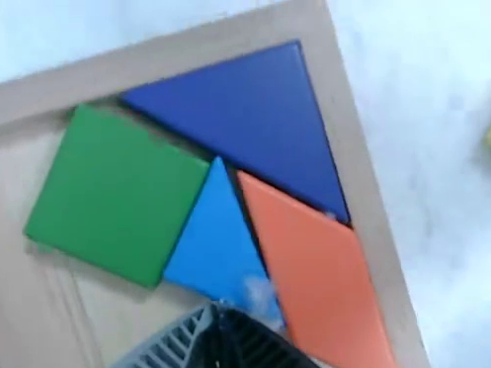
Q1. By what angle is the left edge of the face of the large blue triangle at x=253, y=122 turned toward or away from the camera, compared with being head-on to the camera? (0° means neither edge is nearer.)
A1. 6 degrees toward the camera

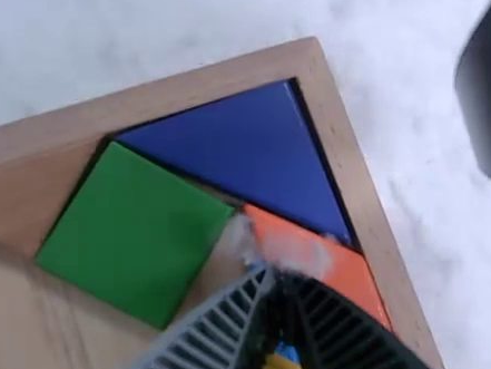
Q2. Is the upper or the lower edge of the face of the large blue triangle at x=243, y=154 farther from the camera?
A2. The upper edge

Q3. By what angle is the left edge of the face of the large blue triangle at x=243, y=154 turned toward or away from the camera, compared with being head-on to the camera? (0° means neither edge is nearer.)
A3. 0 degrees

